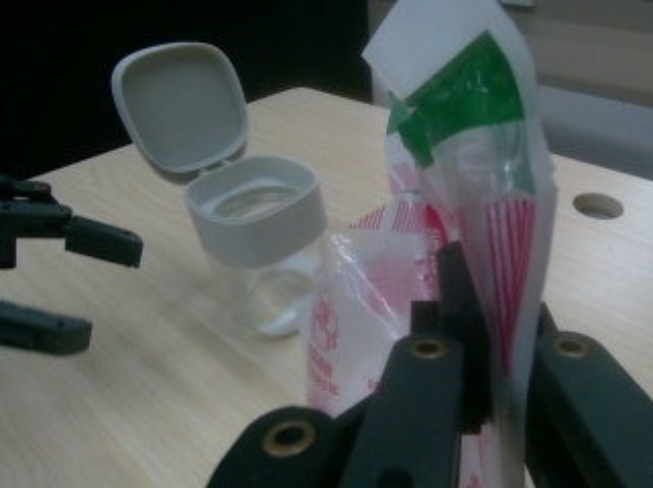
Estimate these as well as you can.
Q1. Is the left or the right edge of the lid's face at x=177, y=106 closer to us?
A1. The left edge.

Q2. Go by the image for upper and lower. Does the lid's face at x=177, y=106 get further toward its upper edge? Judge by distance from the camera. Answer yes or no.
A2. No.

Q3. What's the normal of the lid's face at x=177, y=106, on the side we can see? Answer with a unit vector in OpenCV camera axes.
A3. [0.69, 0.34, -0.64]

